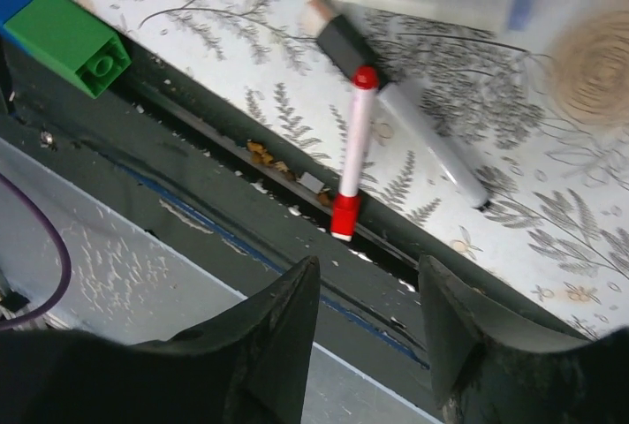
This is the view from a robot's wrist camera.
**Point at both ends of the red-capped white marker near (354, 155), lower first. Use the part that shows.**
(340, 239) and (369, 66)

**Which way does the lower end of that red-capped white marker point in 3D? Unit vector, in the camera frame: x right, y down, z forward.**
[-0.04, 0.62, 0.79]

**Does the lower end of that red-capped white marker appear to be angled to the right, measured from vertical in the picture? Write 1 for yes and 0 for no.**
0

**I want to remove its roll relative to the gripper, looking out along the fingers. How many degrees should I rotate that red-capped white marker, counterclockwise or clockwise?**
Turn it counterclockwise by 9°.

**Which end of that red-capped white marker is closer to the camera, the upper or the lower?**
The upper end.

